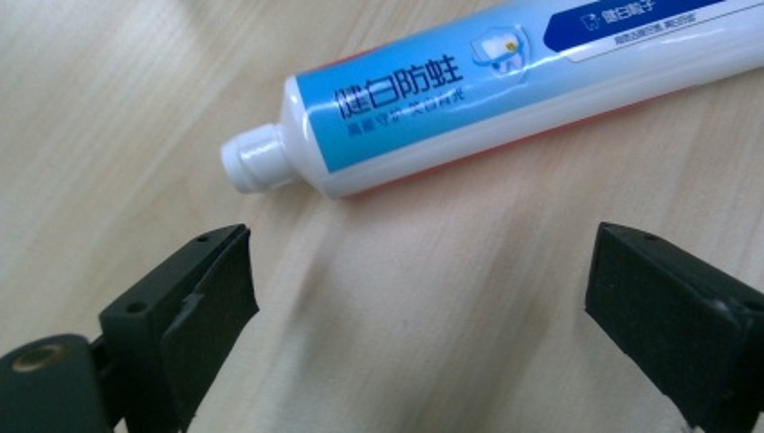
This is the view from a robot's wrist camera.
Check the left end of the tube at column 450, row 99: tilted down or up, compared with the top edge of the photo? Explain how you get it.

Ends: left column 223, row 163; right column 763, row 11
Result: Down

